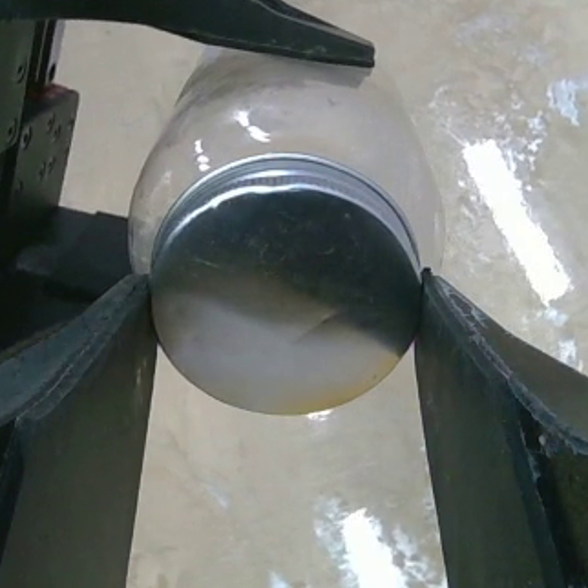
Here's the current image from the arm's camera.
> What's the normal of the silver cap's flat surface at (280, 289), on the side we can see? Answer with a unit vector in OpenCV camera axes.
(0.00, 0.45, -0.89)
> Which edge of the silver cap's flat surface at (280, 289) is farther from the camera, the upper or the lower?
Lower.
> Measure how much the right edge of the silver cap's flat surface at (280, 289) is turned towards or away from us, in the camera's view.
Towards by 1°.
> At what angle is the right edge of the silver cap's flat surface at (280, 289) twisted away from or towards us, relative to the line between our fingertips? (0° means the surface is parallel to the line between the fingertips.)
0°.
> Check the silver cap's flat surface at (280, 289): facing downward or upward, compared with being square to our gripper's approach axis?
Up.
